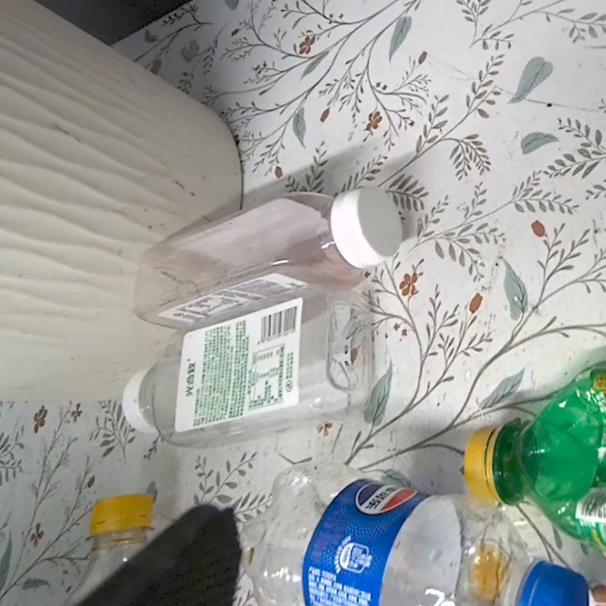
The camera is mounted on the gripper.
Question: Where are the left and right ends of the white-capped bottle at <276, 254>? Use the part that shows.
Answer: <132, 298> and <399, 216>

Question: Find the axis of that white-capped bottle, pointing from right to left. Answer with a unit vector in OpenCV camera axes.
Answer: (-0.76, 0.19, 0.62)

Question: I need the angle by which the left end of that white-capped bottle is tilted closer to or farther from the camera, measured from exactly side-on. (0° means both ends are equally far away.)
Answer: 41 deg farther from the camera.

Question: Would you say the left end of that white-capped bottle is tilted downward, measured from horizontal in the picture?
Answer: Yep.

